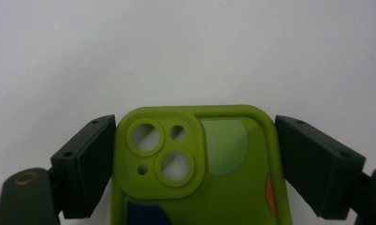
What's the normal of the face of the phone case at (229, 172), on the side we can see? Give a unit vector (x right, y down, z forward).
(0.05, -0.18, -0.98)
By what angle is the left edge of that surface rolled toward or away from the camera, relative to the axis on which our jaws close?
0°
